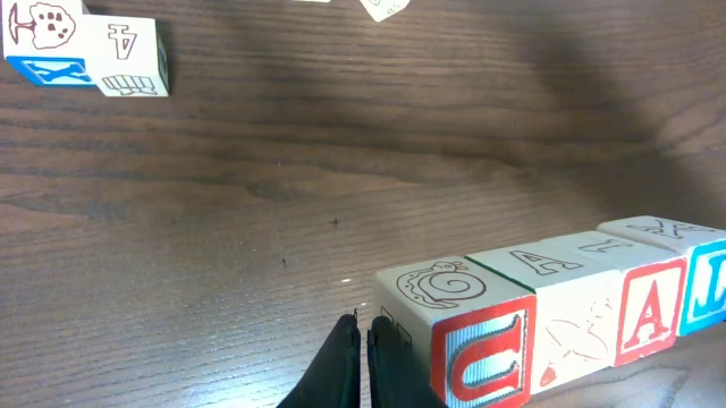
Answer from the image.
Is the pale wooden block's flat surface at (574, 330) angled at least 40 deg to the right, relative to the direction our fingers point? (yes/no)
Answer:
No.
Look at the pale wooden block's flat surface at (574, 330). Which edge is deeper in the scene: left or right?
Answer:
The right edge.
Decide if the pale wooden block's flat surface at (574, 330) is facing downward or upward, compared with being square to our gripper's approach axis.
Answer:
Upward.
